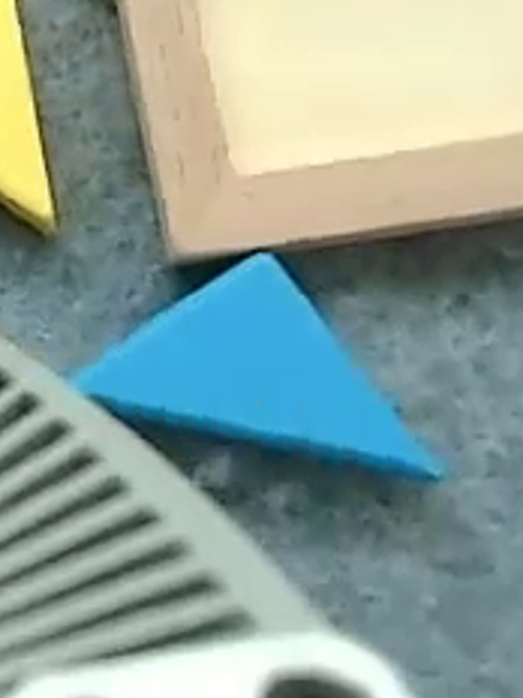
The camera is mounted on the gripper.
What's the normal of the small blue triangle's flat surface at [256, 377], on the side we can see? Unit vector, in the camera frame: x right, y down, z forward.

(0.13, -0.13, -0.98)

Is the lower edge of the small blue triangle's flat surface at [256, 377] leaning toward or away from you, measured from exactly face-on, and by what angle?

toward by 7°

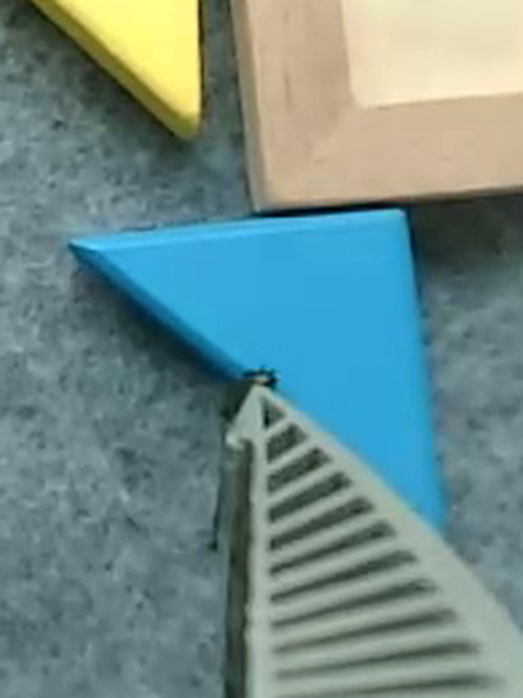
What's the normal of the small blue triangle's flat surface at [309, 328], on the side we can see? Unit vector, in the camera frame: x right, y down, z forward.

(0.15, 0.06, -0.99)

